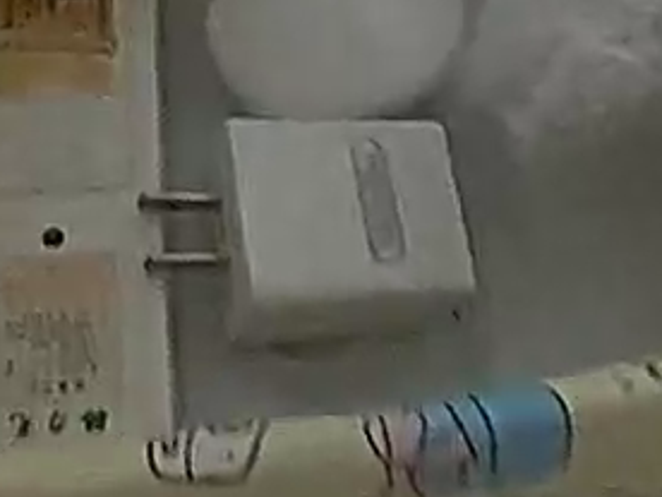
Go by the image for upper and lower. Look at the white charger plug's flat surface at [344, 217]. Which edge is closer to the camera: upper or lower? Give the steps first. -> Normal (right, down, forward): x=0.25, y=-0.39, z=-0.89
Result: Lower
